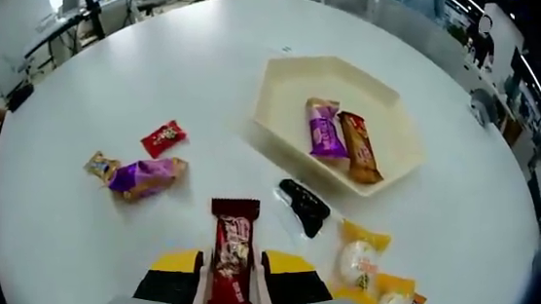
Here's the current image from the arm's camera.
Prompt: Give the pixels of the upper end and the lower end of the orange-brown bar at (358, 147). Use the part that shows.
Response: (348, 109) and (366, 186)

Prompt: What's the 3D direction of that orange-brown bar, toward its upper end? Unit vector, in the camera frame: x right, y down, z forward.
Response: (0.03, -0.83, 0.56)

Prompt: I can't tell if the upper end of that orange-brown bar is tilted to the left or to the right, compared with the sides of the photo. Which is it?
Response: To the left

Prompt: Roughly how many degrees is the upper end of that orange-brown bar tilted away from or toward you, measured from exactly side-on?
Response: Away from me by 34°

